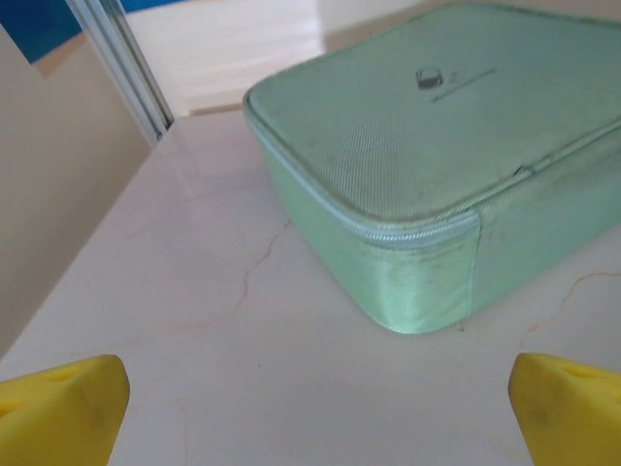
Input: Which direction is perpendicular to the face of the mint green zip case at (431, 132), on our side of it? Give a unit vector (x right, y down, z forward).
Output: (-0.19, -0.69, -0.70)
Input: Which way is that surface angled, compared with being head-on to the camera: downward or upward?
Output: Up
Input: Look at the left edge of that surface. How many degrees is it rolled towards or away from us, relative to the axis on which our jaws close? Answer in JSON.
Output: {"direction": "away", "degrees": 10}
